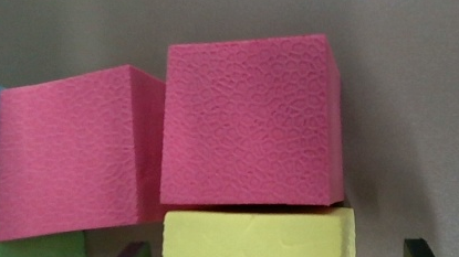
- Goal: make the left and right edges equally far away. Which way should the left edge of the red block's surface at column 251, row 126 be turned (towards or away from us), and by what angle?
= turn it 18° towards us
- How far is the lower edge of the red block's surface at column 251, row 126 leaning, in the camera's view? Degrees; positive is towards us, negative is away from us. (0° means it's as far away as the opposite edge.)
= 8
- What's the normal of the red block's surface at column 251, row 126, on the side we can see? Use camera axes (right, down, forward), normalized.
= (-0.35, -0.13, -0.93)
